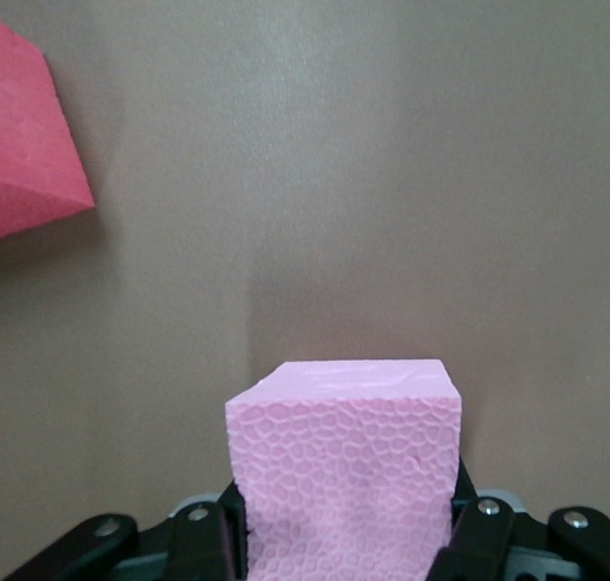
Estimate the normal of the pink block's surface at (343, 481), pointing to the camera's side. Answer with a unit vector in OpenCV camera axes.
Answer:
x=-0.14, y=0.10, z=-0.98
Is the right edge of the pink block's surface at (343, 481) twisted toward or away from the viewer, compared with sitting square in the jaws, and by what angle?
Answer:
1 degree away
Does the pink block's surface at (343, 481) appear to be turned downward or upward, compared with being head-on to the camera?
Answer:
down
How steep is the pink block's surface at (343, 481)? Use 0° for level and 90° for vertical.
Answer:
4 degrees
